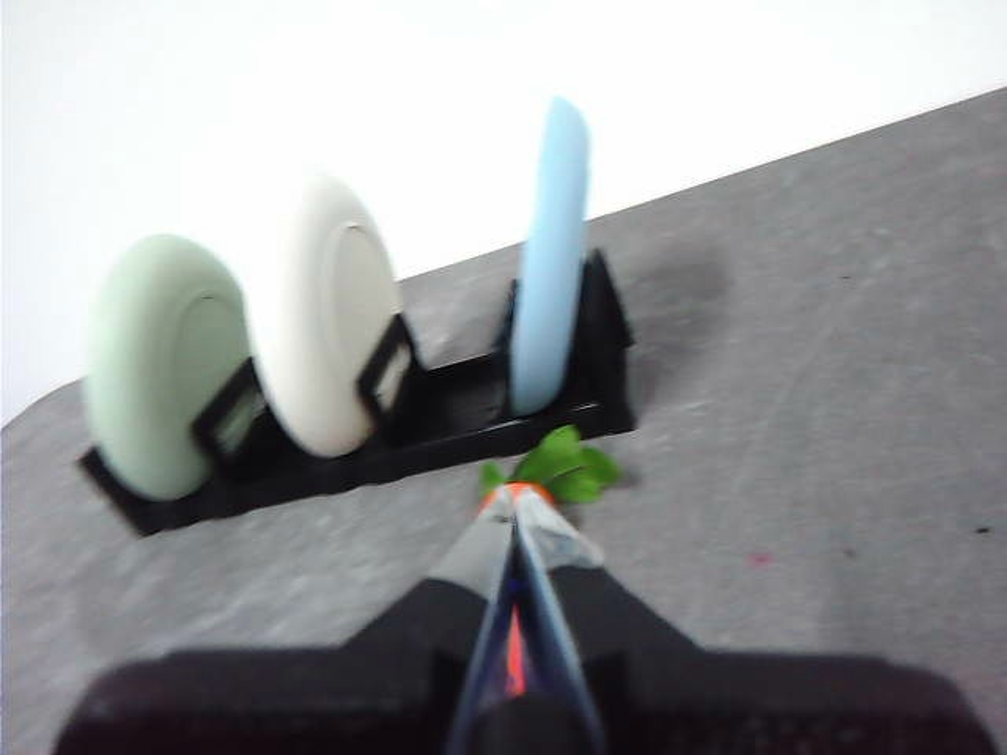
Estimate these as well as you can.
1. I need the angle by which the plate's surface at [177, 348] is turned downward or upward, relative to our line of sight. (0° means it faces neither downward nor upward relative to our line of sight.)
Down by 3 degrees.
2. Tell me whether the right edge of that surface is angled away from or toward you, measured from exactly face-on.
Away.
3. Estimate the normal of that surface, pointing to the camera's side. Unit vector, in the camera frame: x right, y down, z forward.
[0.98, 0.05, -0.19]
